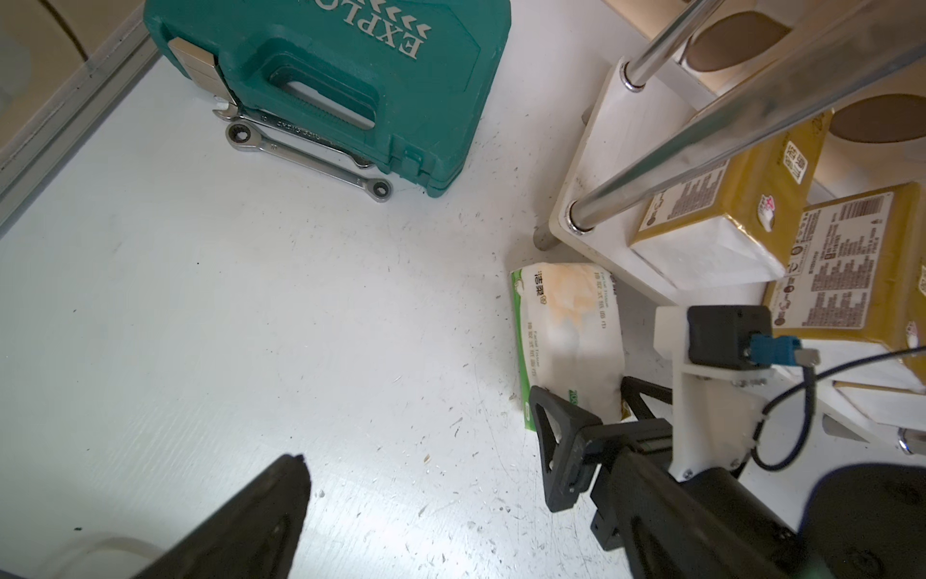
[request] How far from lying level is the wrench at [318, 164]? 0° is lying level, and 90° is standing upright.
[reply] 1°
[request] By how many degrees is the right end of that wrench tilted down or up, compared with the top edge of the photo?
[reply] down by 22°
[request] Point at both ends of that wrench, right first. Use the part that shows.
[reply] [391, 194] and [226, 127]
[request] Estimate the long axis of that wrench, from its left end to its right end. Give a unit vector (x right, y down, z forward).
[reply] [0.92, 0.31, 0.23]
